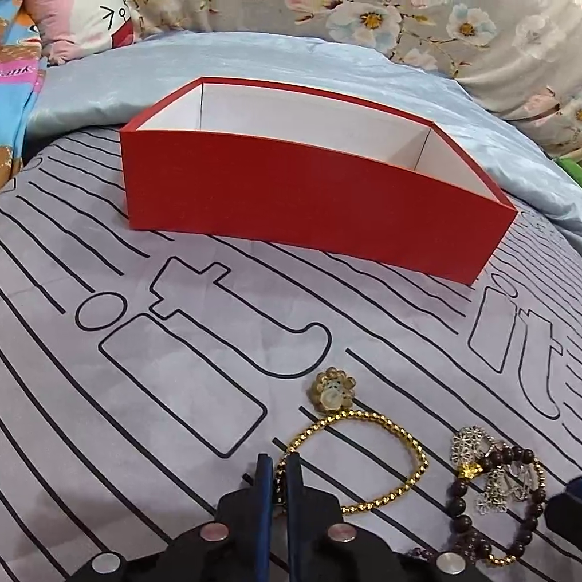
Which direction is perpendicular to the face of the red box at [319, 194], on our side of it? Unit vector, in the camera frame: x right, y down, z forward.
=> (-0.02, 0.70, -0.71)
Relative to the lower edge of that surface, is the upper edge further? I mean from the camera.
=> No
